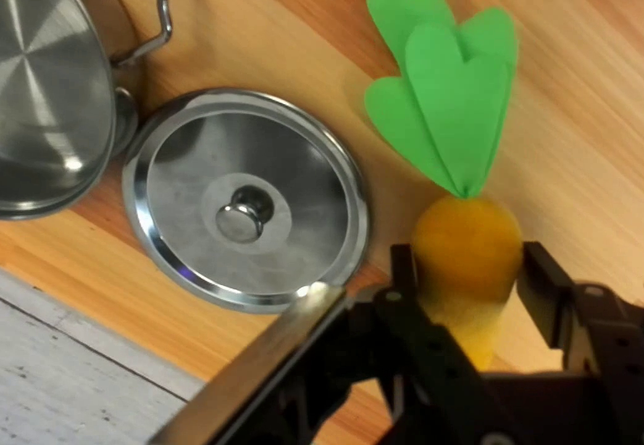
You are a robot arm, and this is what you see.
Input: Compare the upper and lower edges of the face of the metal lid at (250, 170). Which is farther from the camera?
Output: The lower edge.
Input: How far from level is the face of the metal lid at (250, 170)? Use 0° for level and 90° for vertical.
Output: 1 degree.
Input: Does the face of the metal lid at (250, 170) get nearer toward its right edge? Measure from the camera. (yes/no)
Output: Yes.
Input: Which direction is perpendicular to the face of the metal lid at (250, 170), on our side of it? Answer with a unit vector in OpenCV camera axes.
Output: [-0.18, 0.42, -0.89]
